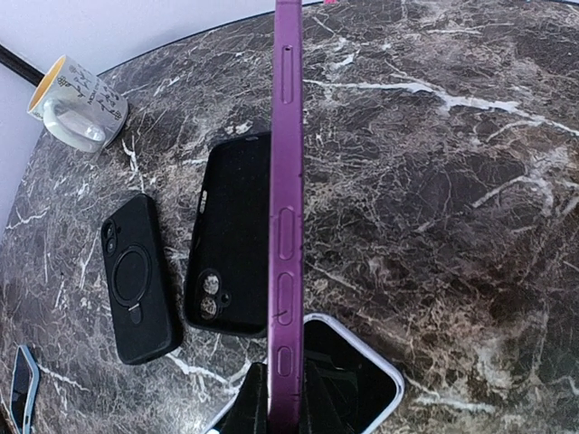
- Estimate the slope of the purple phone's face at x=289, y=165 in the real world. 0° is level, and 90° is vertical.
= 25 degrees
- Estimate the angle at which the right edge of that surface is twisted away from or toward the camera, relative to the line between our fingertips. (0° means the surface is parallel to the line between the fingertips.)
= 2 degrees toward
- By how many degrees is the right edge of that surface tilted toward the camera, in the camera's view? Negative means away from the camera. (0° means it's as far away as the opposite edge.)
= 1
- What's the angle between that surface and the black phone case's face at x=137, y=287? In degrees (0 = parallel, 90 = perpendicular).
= 24 degrees
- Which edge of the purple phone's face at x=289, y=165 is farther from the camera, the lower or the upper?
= Upper
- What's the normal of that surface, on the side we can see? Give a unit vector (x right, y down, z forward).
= [-0.01, -0.16, -0.99]
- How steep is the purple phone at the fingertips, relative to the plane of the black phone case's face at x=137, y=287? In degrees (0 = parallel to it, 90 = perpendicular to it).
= 10 degrees
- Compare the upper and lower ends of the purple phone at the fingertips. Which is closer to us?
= Lower
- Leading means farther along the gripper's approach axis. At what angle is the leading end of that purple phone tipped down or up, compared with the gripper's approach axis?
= 56 degrees up
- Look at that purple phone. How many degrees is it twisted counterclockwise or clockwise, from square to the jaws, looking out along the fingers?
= 1 degree clockwise
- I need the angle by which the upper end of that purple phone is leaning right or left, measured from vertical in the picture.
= 0 degrees
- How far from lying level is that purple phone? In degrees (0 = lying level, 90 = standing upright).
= 11 degrees
